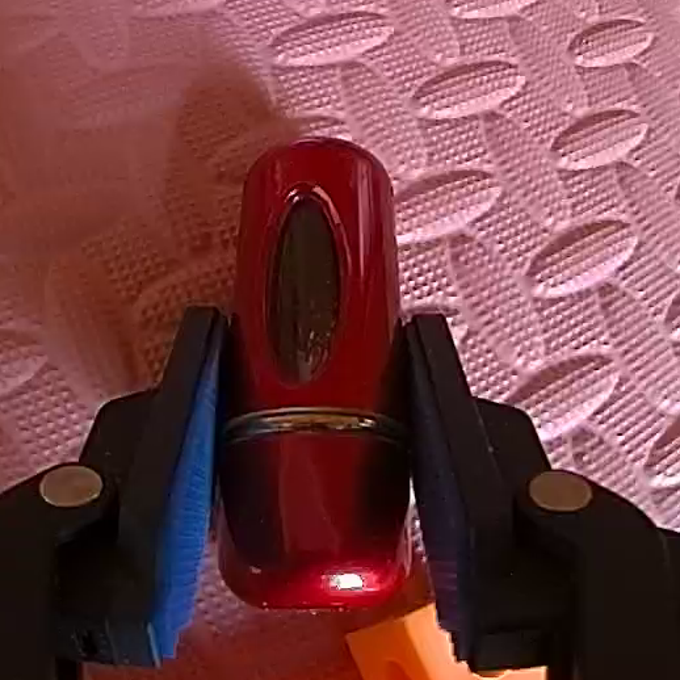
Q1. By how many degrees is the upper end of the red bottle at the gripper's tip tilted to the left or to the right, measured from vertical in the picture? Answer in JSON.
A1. {"direction": "right", "degrees": 2}

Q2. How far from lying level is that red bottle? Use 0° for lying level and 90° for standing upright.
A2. 0 deg

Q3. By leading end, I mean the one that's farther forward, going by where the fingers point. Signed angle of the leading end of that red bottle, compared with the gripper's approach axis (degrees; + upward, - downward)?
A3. 40

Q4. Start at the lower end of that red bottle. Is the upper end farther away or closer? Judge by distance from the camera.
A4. farther away

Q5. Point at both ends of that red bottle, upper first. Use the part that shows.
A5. (x=325, y=139) and (x=308, y=609)

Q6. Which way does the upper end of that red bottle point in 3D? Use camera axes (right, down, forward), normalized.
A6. [0.02, -0.94, 0.34]

